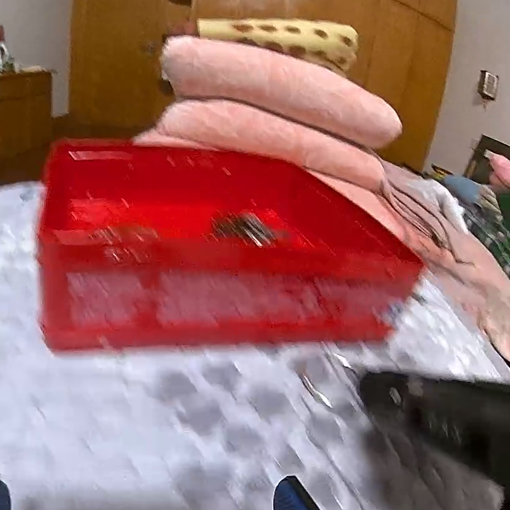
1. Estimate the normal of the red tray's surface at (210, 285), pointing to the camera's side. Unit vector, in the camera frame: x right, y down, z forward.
x=0.37, y=0.48, z=-0.79
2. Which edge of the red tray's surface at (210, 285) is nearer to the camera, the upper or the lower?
Upper
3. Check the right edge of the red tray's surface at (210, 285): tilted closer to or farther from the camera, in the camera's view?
Farther
